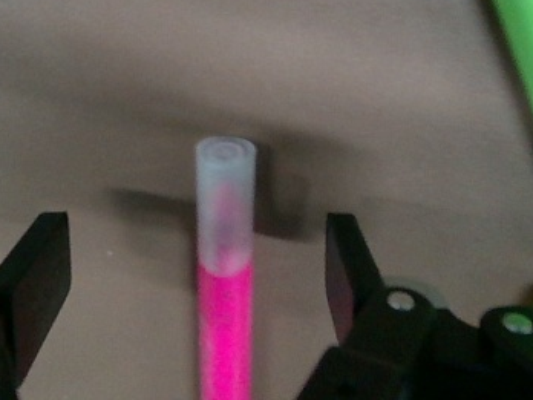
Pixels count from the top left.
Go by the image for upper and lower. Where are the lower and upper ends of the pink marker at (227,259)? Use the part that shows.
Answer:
(225,399) and (228,137)
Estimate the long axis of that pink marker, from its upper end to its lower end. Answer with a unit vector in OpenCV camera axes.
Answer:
x=-0.04, y=0.83, z=0.56
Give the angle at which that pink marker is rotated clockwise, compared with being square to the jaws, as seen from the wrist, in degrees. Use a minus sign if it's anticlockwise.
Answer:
2
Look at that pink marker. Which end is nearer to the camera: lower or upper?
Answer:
Upper.
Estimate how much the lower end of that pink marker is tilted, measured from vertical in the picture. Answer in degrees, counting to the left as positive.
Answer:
1
